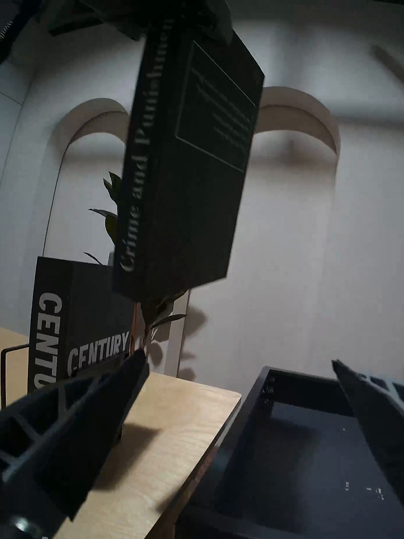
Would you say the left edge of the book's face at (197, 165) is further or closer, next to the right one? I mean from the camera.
closer

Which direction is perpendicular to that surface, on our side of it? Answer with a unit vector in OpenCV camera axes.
(0.83, 0.25, -0.49)

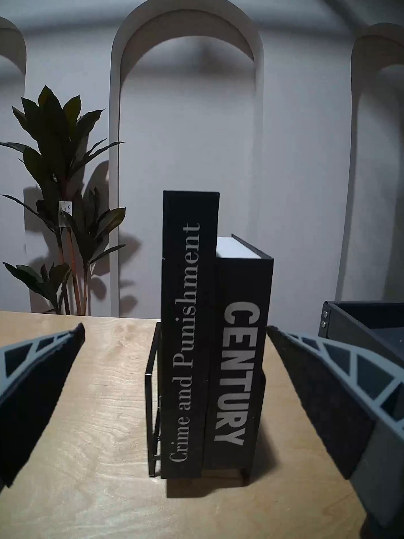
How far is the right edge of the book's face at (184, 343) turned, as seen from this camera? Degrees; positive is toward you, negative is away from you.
-3

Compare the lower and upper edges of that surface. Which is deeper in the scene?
lower

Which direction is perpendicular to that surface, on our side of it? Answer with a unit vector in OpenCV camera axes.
(0.10, 0.24, -0.96)

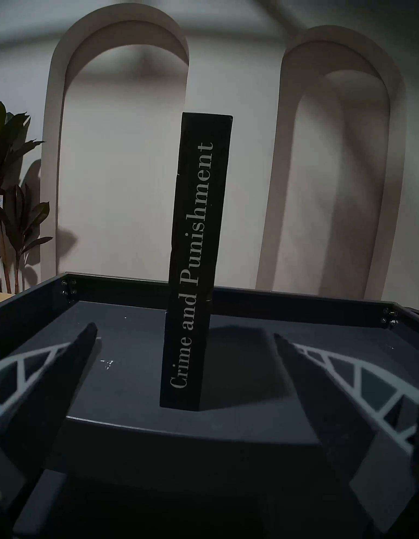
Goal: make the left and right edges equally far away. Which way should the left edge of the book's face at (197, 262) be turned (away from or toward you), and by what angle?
turn it 5 degrees toward me

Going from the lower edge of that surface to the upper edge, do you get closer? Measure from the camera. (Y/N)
Y

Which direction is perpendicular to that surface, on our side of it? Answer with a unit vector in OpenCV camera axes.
(-0.05, 0.21, -0.98)

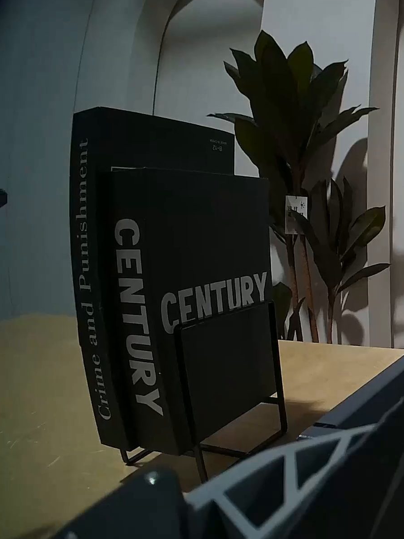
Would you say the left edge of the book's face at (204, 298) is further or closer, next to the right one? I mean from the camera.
closer

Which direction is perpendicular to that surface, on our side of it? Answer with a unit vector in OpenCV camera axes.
(0.75, 0.04, -0.66)

